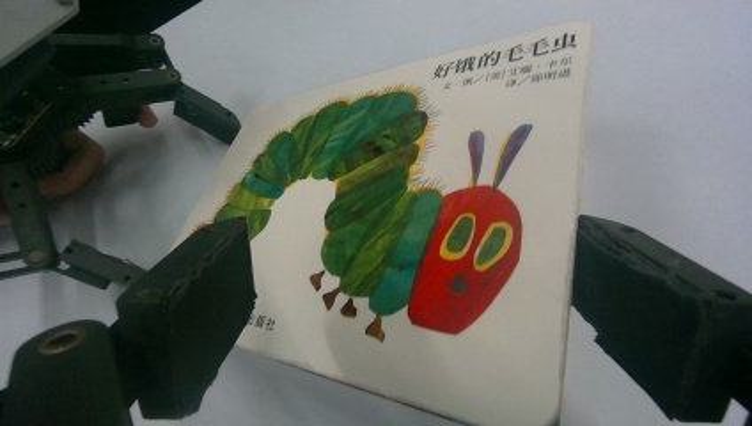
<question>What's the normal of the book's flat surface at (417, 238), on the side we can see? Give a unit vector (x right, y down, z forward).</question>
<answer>x=-0.51, y=-0.47, z=-0.72</answer>
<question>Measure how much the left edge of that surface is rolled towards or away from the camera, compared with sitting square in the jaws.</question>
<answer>Away by 31 degrees.</answer>
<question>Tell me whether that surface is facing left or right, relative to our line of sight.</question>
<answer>Left.</answer>
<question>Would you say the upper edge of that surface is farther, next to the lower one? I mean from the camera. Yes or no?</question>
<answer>Yes.</answer>
